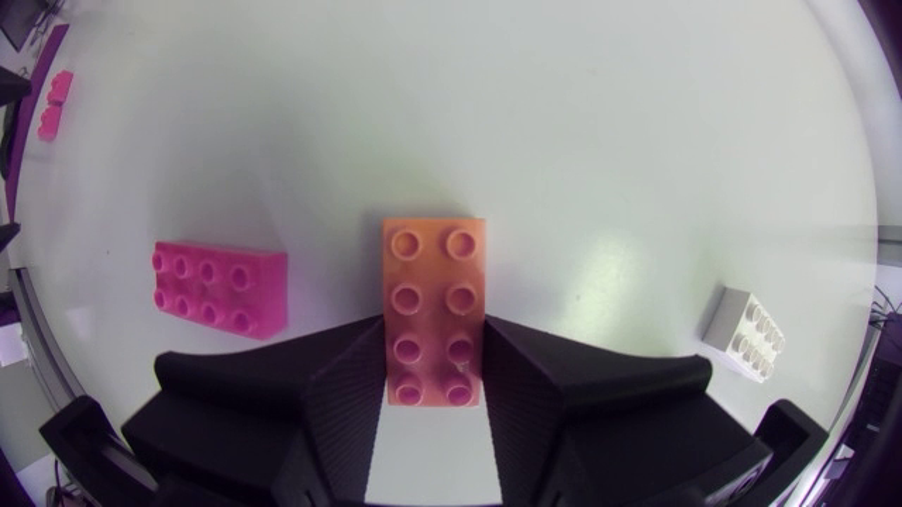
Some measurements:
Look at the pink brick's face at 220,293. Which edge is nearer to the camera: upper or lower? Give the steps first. Normal (right, down, forward): [0.05, 0.10, -0.99]
Result: upper
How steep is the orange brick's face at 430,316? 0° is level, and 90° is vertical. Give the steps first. Normal (right, down, forward): [0.00, 0.06, -1.00]
Up: [0.02, 0.09, -1.00]
Result: 2°
